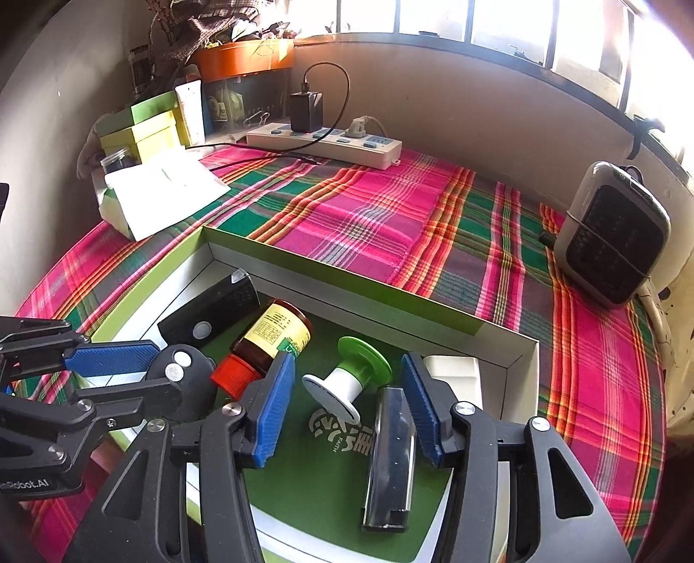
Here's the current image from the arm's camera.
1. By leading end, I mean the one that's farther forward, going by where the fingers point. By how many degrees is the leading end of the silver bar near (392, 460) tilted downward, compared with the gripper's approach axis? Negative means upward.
-33
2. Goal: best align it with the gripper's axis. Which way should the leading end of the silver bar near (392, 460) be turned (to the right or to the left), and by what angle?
turn it left by 5 degrees
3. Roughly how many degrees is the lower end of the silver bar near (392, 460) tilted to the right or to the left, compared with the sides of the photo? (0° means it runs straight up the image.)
left by 2 degrees
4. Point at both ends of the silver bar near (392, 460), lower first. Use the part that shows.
(388, 532) and (393, 386)
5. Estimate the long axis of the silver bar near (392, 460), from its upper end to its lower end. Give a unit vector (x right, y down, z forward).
x=-0.08, y=0.71, z=-0.70
